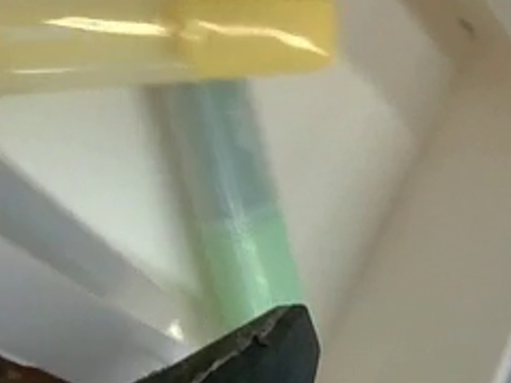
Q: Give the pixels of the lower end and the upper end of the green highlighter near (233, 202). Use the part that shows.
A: (263, 319) and (201, 81)
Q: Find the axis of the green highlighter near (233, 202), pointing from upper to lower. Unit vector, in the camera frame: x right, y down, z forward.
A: (0.22, 0.94, 0.24)
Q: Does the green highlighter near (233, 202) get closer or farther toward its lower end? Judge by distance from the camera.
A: Farther
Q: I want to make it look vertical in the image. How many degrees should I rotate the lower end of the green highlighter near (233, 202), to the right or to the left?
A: Turn it to the left by 15 degrees
